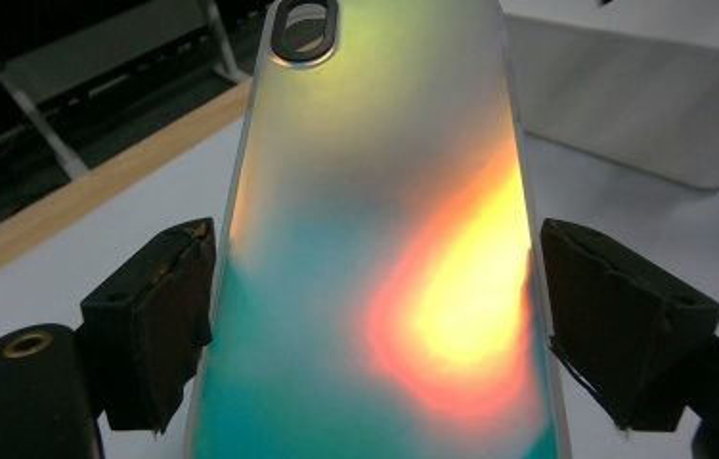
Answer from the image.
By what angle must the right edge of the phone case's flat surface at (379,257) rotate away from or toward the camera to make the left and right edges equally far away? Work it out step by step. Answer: Normal (right, down, forward): (-0.07, -0.40, -0.91)
Result: turn it 2° away from the camera
